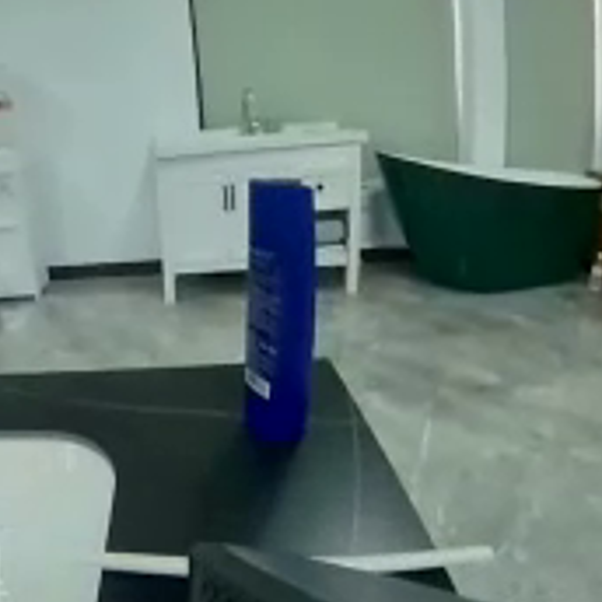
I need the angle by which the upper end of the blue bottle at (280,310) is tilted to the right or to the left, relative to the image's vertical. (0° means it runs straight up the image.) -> right by 1 deg
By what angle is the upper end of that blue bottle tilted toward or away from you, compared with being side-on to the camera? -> toward by 23 deg
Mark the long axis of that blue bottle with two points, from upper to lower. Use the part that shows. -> (279,179) and (275,441)
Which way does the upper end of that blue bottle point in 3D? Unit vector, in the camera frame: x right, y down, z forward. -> (0.03, -0.94, -0.35)
